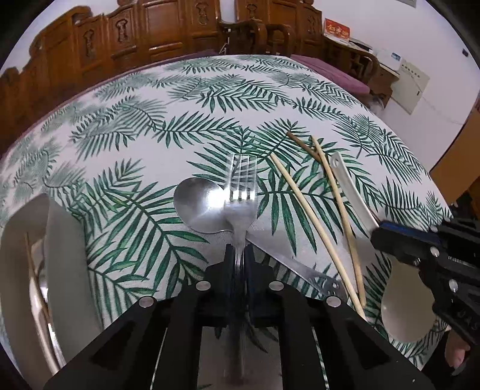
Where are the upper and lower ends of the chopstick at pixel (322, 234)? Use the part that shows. (271, 153) and (363, 320)
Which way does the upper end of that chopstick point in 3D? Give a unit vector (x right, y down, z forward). (-0.37, -0.78, 0.49)
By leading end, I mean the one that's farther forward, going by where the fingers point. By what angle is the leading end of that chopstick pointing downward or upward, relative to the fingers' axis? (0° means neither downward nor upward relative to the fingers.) 45° upward
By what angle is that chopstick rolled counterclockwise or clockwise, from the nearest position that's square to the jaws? 30° counterclockwise
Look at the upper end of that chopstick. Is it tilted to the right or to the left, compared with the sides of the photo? to the left
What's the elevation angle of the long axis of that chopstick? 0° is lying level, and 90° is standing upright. 0°
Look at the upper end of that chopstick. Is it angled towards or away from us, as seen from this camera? away from us
